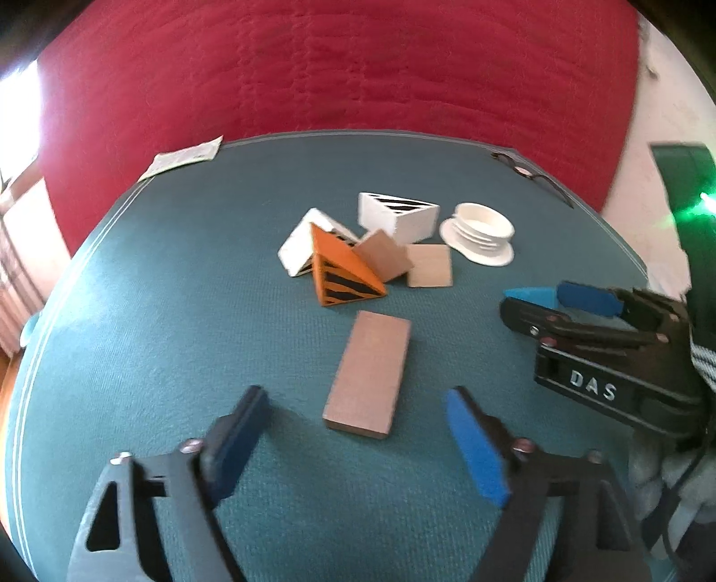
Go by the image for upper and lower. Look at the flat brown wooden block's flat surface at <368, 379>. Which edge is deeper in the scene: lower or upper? upper
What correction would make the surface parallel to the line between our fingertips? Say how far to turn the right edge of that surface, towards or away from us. turn it 3° towards us
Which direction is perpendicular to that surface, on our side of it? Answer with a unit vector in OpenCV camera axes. [0.06, -0.68, -0.73]
